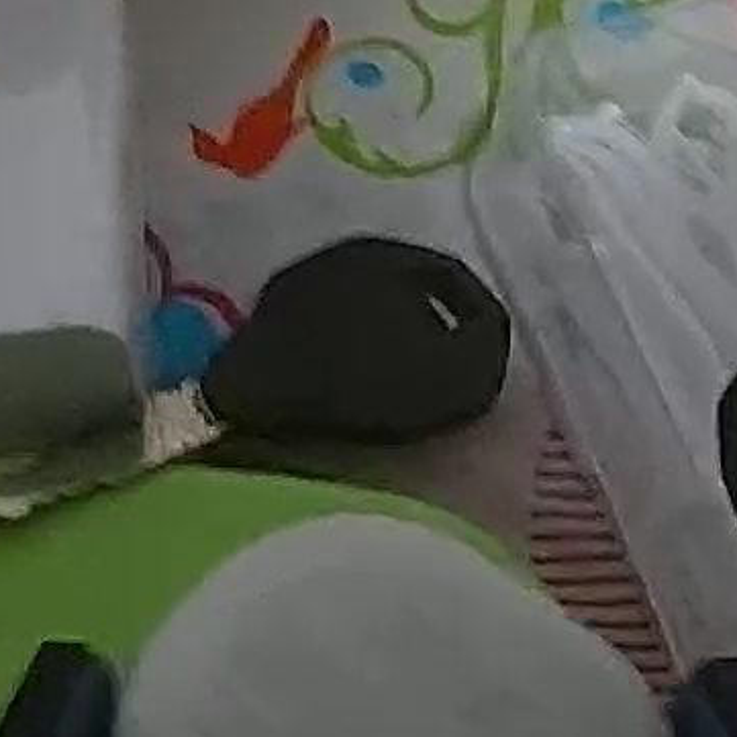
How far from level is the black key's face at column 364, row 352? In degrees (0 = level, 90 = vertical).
7°
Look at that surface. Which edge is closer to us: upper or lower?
the lower edge
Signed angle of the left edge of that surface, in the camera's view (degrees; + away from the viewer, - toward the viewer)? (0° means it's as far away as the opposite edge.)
-5
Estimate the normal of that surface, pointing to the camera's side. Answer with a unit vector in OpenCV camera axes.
[0.07, -0.58, -0.81]
